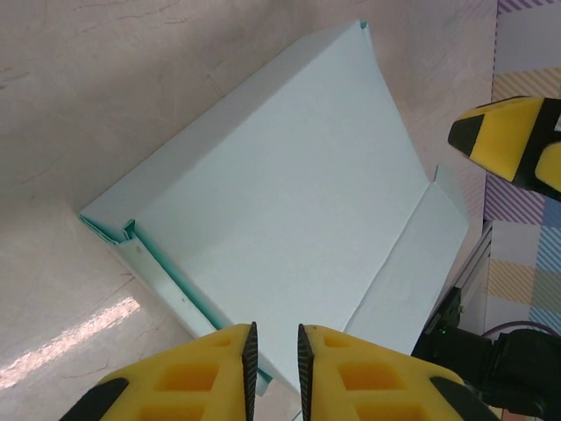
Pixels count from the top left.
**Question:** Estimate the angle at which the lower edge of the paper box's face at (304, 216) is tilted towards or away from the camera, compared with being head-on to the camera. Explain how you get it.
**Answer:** Normal (right, down, forward): [0.62, -0.01, -0.78]
Result: 0°

